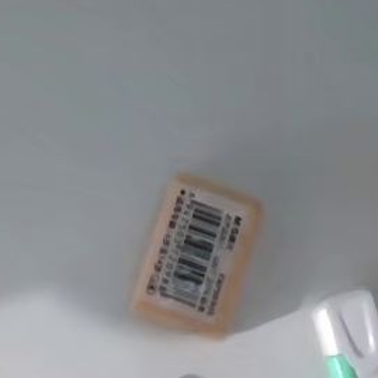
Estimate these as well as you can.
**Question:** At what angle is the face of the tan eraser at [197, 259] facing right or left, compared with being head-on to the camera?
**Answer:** Right by 8°

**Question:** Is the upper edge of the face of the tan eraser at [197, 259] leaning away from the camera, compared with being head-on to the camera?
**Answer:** Yes

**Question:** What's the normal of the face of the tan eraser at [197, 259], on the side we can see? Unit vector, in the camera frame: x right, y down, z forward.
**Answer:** x=0.13, y=-0.22, z=-0.97

